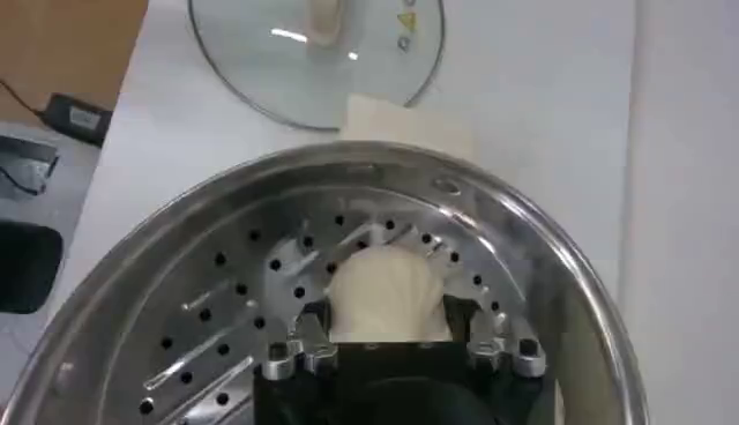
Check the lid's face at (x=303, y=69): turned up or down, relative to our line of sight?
Up
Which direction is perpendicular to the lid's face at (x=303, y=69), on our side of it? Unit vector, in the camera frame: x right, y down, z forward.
(0.18, -0.13, -0.97)
